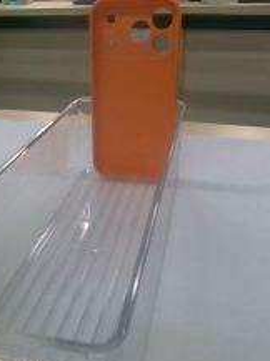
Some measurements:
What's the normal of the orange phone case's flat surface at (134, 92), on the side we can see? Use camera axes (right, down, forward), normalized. (-0.14, 0.29, -0.94)
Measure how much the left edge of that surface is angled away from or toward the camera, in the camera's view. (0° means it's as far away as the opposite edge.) Away from the camera by 8 degrees
